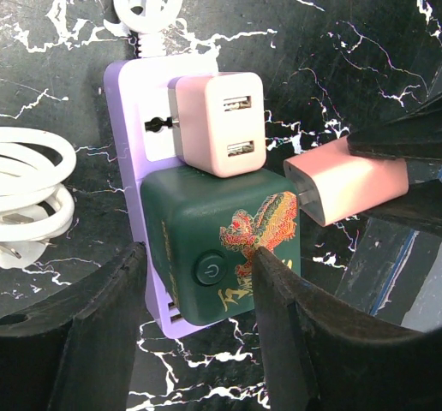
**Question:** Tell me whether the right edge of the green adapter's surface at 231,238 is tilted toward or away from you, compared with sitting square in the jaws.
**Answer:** Away from me.

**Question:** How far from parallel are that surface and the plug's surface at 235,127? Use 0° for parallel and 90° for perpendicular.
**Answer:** 3 degrees.

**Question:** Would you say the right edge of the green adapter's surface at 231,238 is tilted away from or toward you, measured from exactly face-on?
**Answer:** Away from me.

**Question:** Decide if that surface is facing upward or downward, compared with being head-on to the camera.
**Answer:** Downward.

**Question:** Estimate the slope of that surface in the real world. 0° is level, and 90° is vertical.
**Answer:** 6 degrees.

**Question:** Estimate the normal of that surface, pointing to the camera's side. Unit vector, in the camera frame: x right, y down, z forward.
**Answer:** [0.39, 0.27, -0.88]

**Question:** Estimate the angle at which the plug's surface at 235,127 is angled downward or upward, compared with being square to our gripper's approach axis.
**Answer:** Upward by 33 degrees.

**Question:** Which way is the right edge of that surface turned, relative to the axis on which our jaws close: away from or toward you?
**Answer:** Away from me.

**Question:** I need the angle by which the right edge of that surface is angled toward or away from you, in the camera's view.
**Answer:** Away from me by 29 degrees.

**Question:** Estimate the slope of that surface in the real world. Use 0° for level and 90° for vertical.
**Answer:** 2 degrees.

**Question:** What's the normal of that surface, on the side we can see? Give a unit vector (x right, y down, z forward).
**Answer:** [0.44, 0.27, -0.86]

